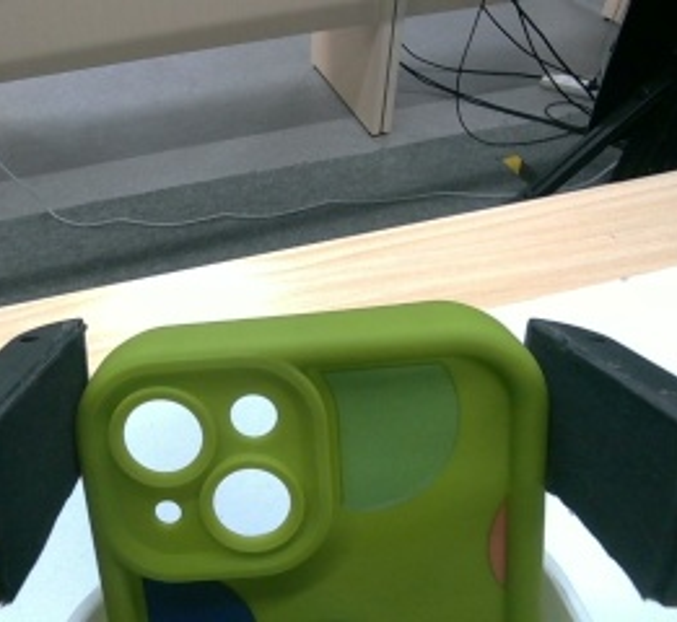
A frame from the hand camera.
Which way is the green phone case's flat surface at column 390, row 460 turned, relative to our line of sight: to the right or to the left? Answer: right
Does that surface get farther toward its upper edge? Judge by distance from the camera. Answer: nope
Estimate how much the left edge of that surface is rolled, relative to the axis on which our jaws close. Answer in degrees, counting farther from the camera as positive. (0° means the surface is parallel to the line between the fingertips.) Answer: -2
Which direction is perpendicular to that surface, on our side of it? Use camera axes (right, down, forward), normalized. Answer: x=0.18, y=0.16, z=-0.97
